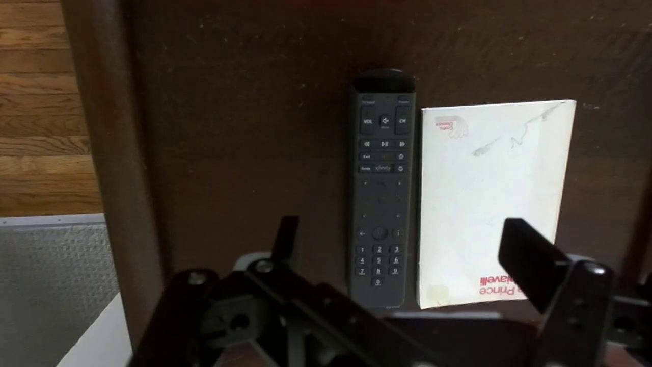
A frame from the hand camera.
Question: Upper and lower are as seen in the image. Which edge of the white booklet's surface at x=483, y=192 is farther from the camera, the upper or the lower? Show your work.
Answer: Normal (right, down, forward): [0.03, 0.30, -0.95]
Result: Lower.

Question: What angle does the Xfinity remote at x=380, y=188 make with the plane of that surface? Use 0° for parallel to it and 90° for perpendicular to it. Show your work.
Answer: Ends: upper x=385, y=69; lower x=376, y=308
Axis, lower to upper (right, down, forward): [-0.01, -0.95, -0.32]
Other normal: [0.03, 0.30, -0.95]
Result: 1°.

